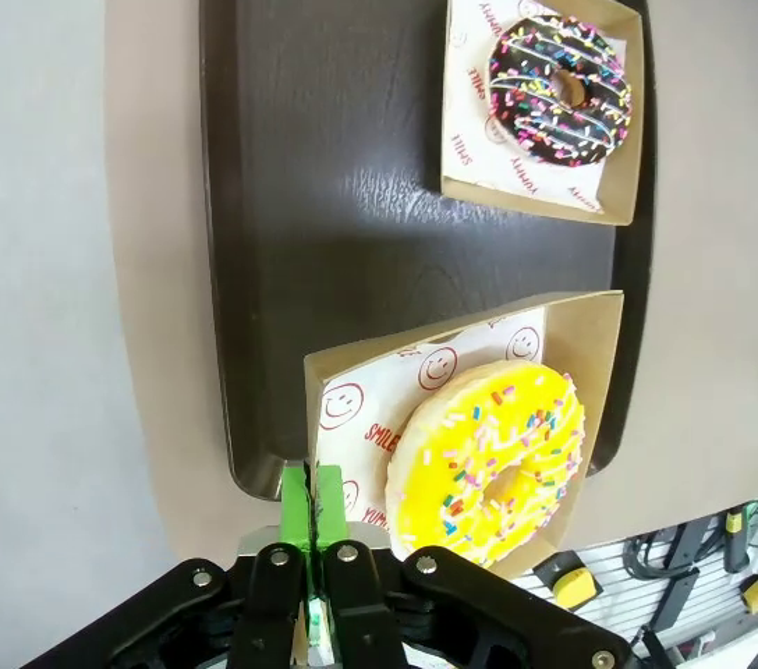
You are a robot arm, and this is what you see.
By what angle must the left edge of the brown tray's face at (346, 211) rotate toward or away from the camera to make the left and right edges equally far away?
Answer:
turn it 3 degrees away from the camera
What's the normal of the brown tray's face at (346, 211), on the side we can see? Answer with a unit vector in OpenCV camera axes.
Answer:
[0.11, 0.30, -0.95]
